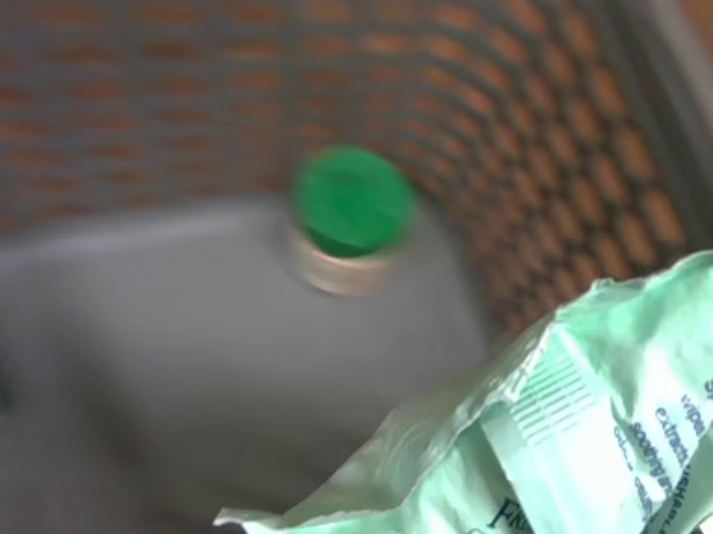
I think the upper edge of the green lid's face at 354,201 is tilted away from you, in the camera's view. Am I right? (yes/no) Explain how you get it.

Normal (right, down, forward): x=0.15, y=-0.31, z=-0.94
Result: Yes.

